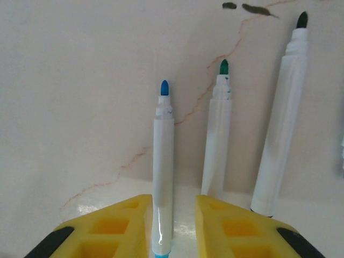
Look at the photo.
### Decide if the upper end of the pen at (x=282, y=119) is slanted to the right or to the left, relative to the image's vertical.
right

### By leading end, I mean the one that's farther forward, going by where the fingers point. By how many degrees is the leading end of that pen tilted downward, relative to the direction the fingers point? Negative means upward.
-74

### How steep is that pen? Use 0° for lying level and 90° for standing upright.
2 deg

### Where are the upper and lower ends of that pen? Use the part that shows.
(x=305, y=12) and (x=261, y=214)

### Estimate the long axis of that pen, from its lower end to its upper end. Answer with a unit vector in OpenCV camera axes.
(0.11, -0.98, -0.19)

